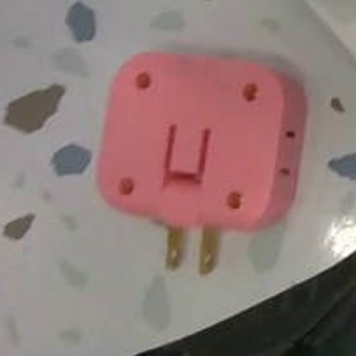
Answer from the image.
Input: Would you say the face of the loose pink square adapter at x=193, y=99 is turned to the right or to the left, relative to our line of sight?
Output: to the left
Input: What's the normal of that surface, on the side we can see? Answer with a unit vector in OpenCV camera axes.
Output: [-0.60, -0.03, -0.80]
